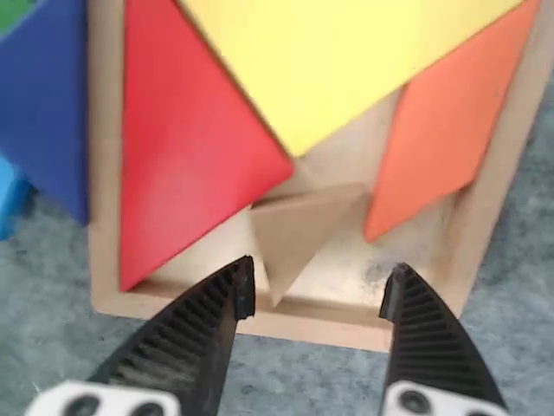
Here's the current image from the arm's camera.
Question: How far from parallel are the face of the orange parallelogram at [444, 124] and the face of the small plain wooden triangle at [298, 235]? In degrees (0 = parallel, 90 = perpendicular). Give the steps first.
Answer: Normal (right, down, forward): x=-0.10, y=0.34, z=-0.94
Other normal: x=-0.04, y=0.34, z=-0.94
Result: 4°.

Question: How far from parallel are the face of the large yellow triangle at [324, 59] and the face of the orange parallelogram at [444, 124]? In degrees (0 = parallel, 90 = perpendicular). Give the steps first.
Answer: Normal (right, down, forward): x=-0.10, y=0.35, z=-0.93
Other normal: x=-0.10, y=0.34, z=-0.94
Result: 1°.

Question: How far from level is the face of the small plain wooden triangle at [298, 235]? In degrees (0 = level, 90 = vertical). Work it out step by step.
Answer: Normal (right, down, forward): x=-0.04, y=0.34, z=-0.94
Up: x=-0.07, y=0.34, z=-0.94
Result: 2°.

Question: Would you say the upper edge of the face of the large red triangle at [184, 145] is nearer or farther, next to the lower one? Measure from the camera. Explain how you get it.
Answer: Normal (right, down, forward): x=-0.09, y=0.35, z=-0.93
Result: Nearer.

